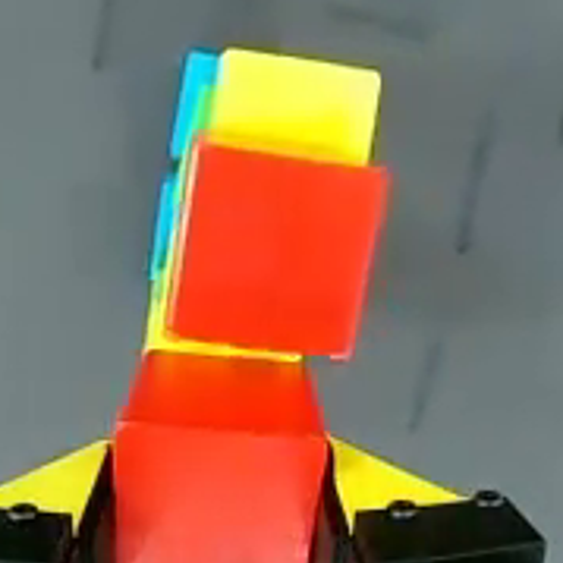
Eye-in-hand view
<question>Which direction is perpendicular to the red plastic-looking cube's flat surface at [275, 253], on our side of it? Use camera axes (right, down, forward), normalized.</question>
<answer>[0.14, 0.39, -0.91]</answer>
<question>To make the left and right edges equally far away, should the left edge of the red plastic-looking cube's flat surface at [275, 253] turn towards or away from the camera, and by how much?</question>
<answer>turn it away from the camera by 8 degrees</answer>
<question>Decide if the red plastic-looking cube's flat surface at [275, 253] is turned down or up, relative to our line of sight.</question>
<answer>down</answer>
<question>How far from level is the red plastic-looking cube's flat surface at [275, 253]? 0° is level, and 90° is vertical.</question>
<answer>7 degrees</answer>
